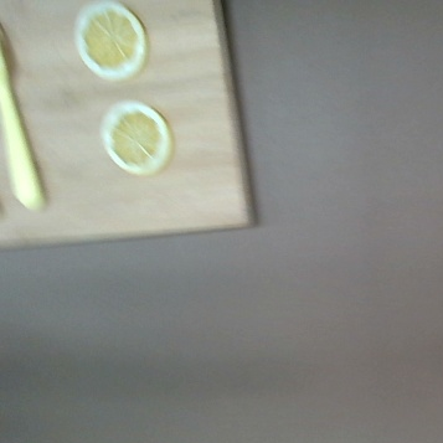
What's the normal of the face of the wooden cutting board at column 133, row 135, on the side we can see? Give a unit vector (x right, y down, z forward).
x=-0.40, y=0.09, z=-0.91
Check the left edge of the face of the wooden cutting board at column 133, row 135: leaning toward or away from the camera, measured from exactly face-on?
Away
